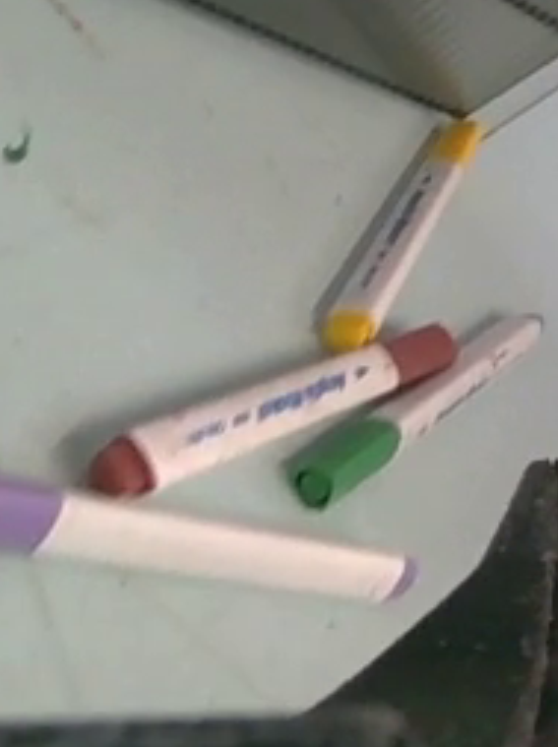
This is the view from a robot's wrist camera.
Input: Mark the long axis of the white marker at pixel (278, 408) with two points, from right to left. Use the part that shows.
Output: (453, 342) and (87, 479)
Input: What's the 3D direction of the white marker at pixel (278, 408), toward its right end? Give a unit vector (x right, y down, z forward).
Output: [0.62, -0.21, 0.75]
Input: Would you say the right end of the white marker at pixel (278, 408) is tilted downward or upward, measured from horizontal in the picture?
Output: up
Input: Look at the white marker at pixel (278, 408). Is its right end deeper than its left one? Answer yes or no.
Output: yes
